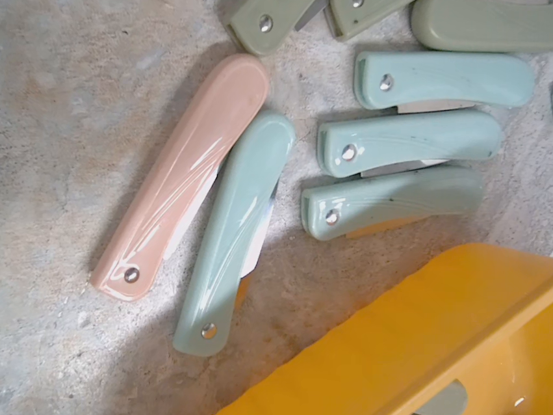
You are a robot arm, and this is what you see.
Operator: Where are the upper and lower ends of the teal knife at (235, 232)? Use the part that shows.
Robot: (274, 112) and (194, 357)
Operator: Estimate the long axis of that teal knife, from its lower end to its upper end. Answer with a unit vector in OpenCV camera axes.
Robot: [0.33, -0.94, -0.09]
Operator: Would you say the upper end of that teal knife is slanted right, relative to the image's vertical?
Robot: Yep.
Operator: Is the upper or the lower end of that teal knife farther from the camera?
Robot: The lower end.
